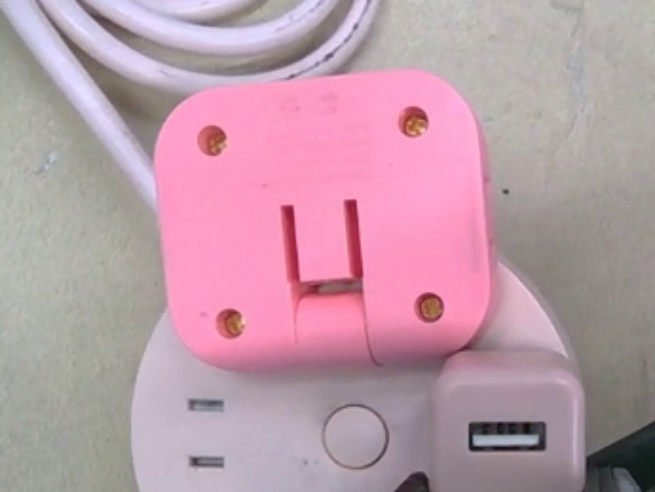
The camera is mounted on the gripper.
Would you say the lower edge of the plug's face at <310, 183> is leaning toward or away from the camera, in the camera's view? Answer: toward
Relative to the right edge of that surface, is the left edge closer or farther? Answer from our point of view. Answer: farther
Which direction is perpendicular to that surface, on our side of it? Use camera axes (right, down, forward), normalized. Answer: [-0.33, -0.12, -0.94]
